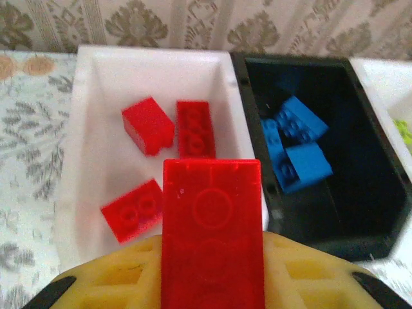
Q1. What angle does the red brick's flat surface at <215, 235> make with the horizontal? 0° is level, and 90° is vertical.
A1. 16 degrees

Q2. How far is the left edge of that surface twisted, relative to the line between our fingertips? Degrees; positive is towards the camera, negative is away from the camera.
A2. 3

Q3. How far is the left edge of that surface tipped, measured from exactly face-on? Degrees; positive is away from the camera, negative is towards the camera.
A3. -4

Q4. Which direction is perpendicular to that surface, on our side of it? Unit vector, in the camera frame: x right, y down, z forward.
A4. x=0.03, y=-0.19, z=-0.98

